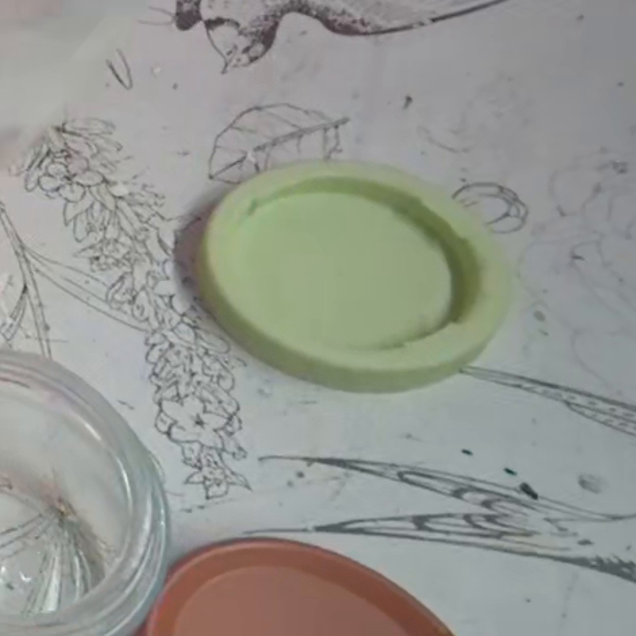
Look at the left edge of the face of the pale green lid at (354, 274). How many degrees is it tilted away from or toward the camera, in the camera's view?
Toward by 14°
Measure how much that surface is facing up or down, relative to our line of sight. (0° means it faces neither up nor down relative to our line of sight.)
Up by 29°
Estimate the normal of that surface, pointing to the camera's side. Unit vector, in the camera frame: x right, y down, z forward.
(0.20, -0.44, -0.88)
